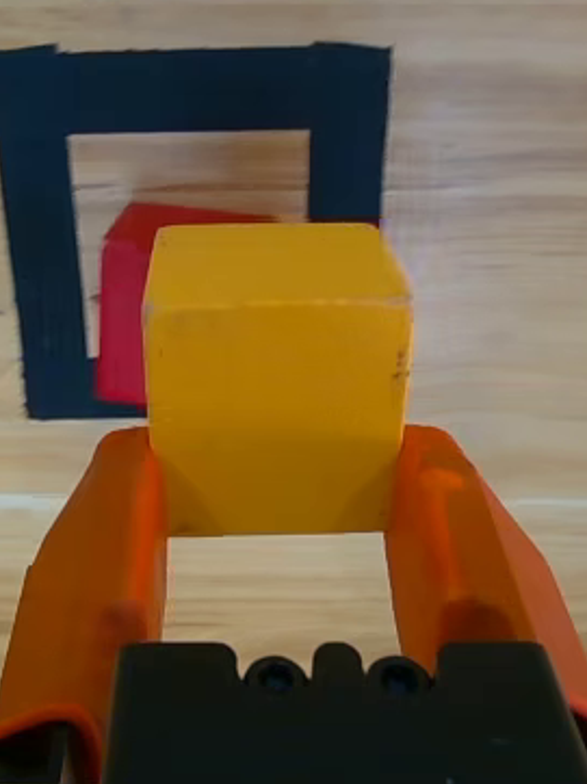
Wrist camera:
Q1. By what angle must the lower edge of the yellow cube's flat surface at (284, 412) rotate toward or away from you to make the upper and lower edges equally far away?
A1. turn it toward me by 30°

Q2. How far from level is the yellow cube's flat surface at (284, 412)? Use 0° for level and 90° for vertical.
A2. 4°

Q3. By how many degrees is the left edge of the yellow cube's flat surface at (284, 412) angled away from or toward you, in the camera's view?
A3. toward by 3°

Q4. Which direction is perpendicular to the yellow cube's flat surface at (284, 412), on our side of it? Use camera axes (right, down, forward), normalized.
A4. x=0.05, y=0.48, z=-0.88

